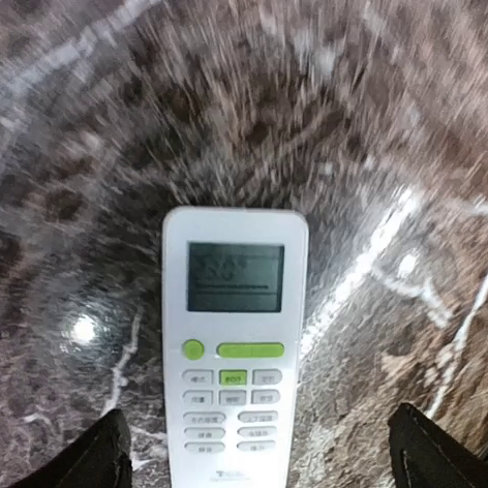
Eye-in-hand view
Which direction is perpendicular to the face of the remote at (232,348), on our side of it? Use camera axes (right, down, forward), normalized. (0.12, 0.05, -0.99)
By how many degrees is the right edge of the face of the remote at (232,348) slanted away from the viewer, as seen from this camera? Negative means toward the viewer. 5
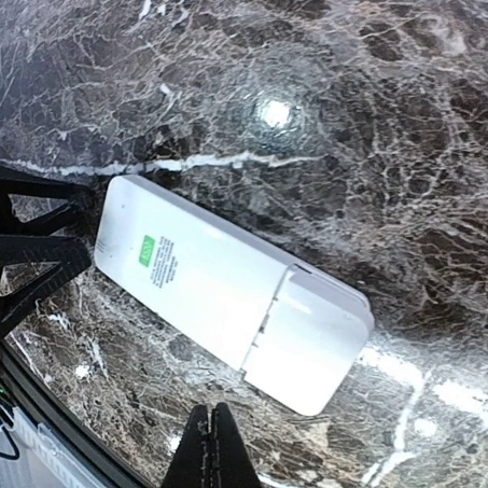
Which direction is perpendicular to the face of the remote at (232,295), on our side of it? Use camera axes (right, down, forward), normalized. (-0.46, 0.13, -0.88)
